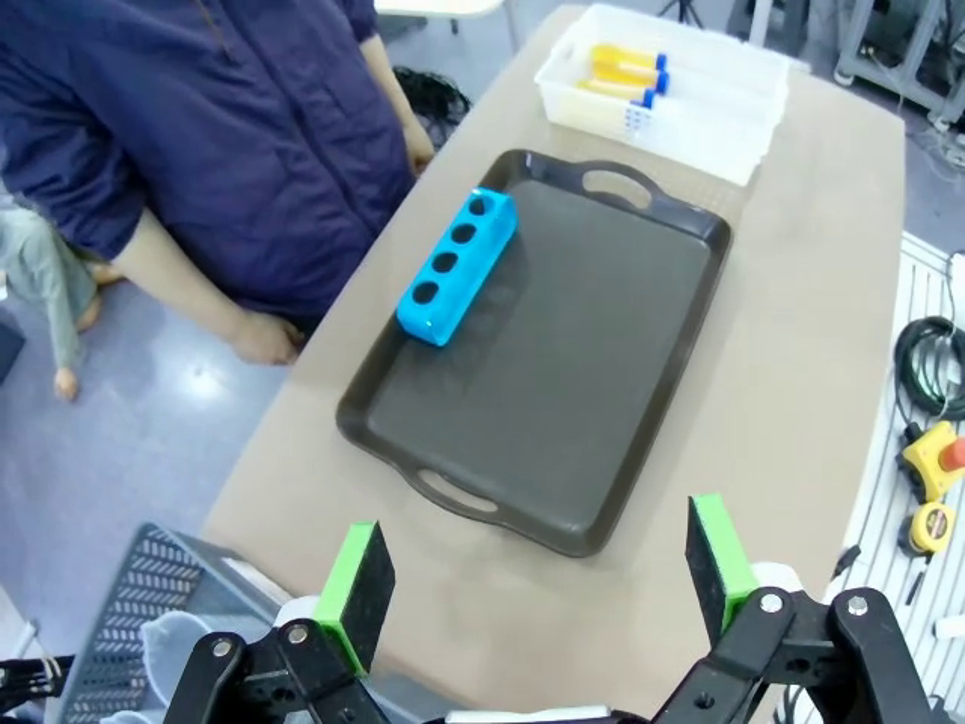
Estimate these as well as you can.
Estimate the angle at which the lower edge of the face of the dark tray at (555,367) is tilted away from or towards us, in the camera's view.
22° towards.
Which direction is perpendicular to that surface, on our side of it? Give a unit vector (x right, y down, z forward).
x=-0.15, y=-0.38, z=-0.91
